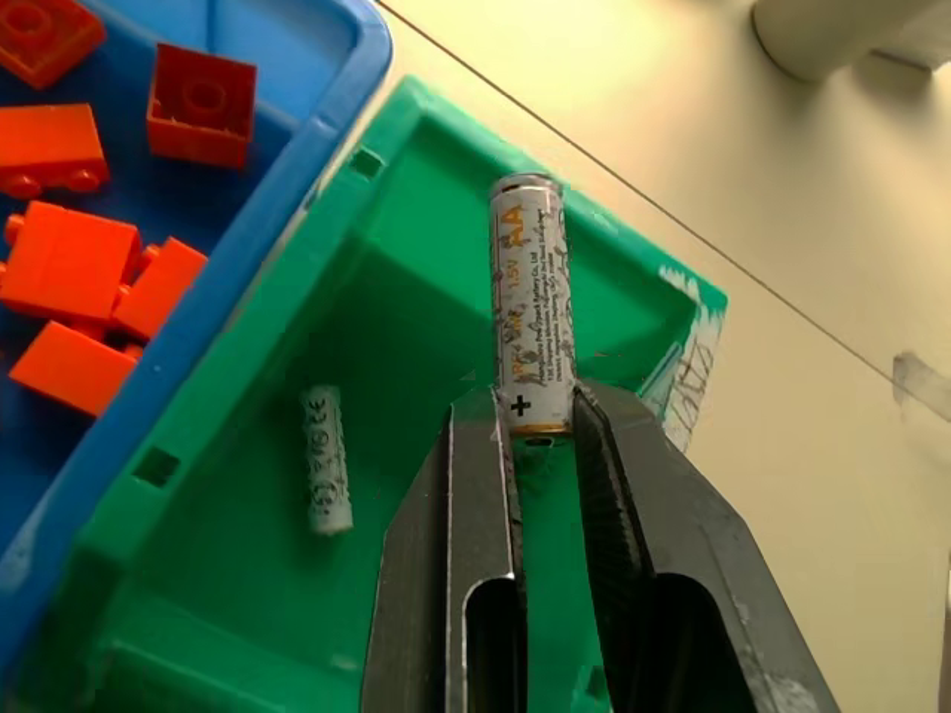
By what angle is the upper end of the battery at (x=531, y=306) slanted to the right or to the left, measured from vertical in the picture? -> 4° left
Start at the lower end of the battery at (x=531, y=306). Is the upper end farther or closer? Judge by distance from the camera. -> Farther
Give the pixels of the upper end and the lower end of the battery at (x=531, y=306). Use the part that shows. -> (x=522, y=173) and (x=539, y=435)
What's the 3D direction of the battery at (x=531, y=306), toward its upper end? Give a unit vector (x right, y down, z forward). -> (-0.02, -0.92, 0.38)
